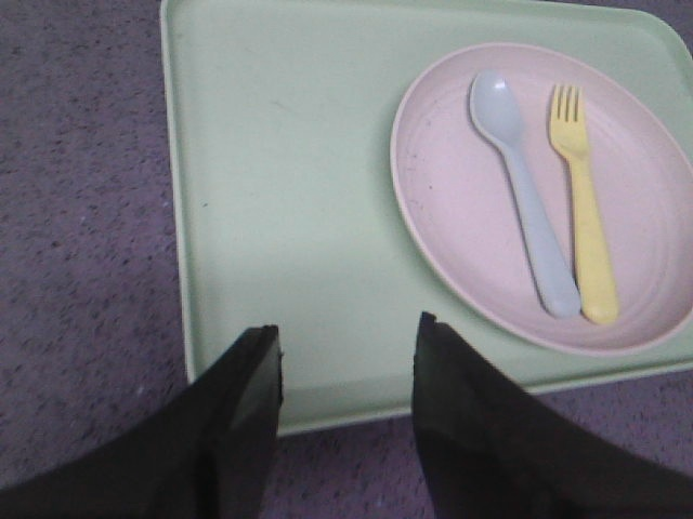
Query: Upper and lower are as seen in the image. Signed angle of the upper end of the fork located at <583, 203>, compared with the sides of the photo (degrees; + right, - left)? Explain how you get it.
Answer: Ends: upper <563, 84>; lower <602, 324>
Result: -9
